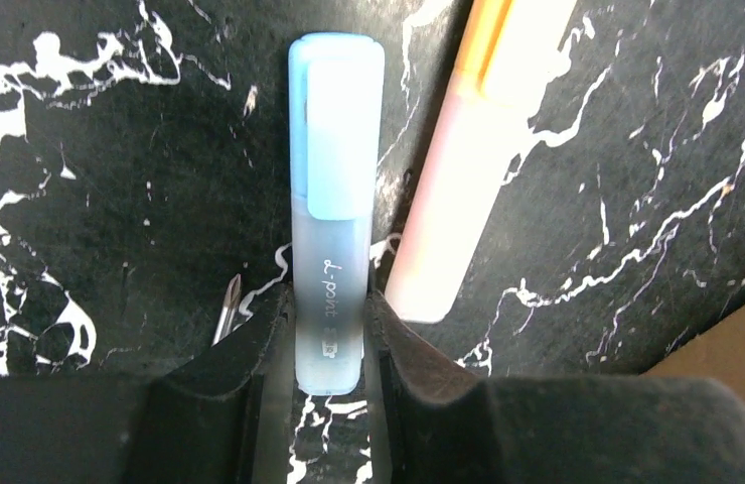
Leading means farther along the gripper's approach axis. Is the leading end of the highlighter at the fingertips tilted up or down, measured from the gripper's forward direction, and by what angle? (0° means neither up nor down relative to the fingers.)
70° up
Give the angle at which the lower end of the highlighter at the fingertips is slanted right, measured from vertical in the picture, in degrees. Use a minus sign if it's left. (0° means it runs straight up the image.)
-3
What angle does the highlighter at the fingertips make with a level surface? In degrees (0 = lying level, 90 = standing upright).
1°
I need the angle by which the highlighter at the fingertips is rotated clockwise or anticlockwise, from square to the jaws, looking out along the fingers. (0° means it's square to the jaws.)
3° clockwise
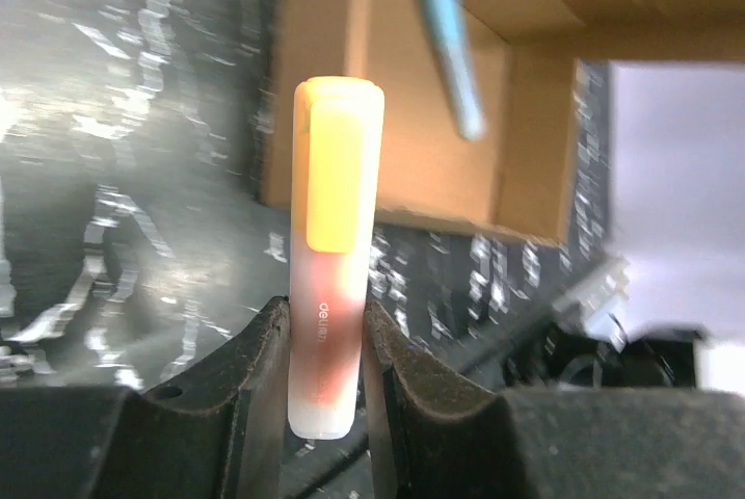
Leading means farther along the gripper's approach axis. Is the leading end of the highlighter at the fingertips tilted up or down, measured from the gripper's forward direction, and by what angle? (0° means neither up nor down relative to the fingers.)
60° up
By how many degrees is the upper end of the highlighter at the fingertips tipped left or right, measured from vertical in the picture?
3° right
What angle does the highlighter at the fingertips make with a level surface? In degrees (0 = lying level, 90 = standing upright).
12°
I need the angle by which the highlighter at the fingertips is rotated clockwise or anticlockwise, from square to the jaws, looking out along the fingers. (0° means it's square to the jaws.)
3° clockwise
